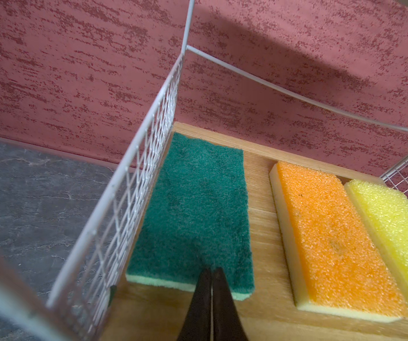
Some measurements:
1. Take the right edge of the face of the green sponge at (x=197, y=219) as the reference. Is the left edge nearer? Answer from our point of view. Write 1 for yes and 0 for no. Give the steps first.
Normal (right, down, forward): x=0.23, y=-0.69, z=-0.68
Result: 1
